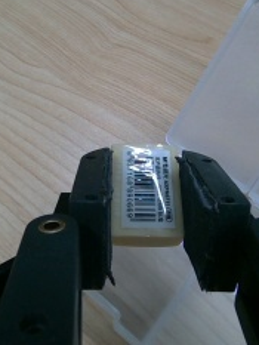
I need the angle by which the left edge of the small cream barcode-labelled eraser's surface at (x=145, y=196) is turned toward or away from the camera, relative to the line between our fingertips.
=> 2° toward
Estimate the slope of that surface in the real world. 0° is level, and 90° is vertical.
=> 3°
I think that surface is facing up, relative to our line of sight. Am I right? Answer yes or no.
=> yes
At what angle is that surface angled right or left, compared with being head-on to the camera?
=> 8° right
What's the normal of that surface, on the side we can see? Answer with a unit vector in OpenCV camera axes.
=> [0.08, -0.48, -0.87]
